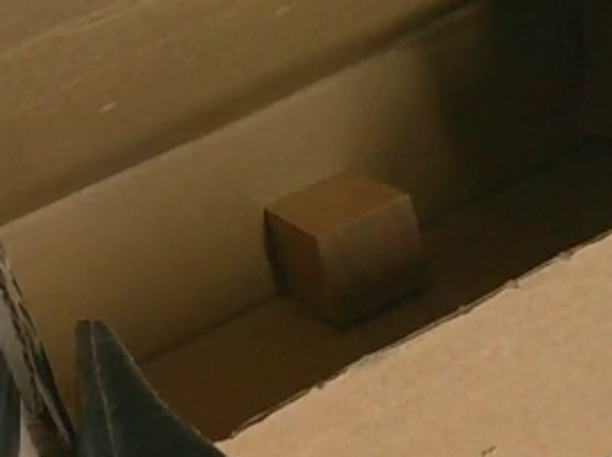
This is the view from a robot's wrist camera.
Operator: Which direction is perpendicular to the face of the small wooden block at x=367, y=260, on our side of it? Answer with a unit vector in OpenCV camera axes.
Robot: (0.49, 0.30, -0.82)
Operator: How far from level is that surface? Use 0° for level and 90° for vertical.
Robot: 31°
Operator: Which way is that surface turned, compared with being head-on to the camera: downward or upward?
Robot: Down
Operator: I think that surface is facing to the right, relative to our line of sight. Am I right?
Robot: Yes
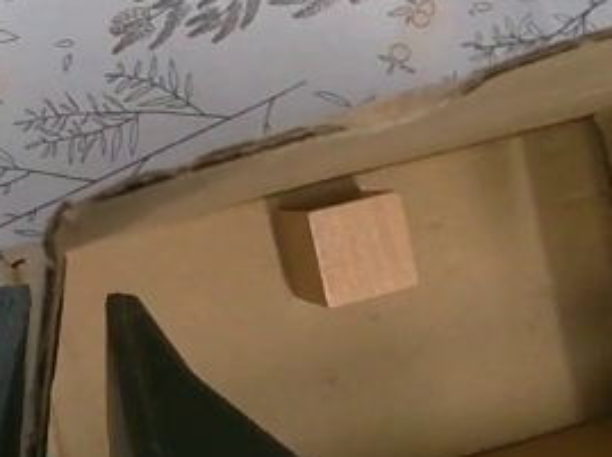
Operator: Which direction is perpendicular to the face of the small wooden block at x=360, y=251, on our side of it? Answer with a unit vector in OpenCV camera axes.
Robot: (0.35, 0.06, -0.94)
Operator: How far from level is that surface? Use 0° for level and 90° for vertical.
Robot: 9°
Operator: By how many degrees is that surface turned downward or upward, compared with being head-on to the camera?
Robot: Down by 5°
